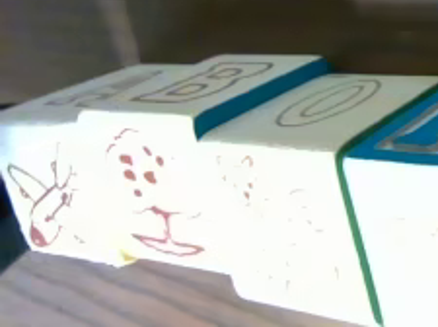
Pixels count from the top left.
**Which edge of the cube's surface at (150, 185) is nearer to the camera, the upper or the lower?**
upper

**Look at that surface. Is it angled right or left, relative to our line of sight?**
left

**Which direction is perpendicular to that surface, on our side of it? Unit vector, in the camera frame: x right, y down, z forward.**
x=-0.75, y=0.42, z=-0.51

